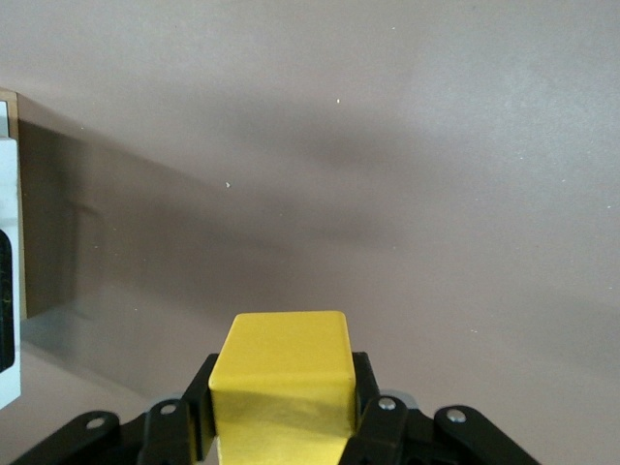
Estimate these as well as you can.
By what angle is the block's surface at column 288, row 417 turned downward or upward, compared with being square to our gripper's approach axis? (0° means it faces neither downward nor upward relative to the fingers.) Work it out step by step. Normal (right, down, forward): [-0.03, 0.32, -0.95]
Fingers: [0.00, -0.11, 0.99]
Result: downward by 12 deg
